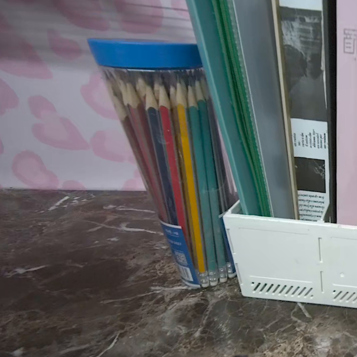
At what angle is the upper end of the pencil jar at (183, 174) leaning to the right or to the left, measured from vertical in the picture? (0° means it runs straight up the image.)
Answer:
14° left
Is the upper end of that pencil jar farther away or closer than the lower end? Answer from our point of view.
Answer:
closer
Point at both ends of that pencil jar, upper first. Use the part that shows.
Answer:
(149, 41) and (211, 286)
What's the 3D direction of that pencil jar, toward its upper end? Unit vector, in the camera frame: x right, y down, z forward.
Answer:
(-0.18, -0.92, -0.36)
